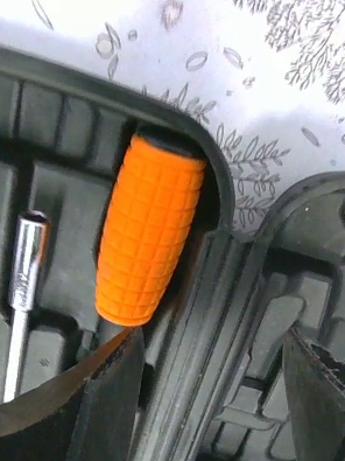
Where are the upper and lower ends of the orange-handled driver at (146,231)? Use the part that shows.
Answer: (172,135) and (122,325)
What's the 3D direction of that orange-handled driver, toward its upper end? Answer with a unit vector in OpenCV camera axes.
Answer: x=0.26, y=-0.89, z=-0.38
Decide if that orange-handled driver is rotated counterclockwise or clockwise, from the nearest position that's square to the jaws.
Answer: CW
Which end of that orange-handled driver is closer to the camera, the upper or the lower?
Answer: upper
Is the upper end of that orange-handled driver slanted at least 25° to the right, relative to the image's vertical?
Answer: no
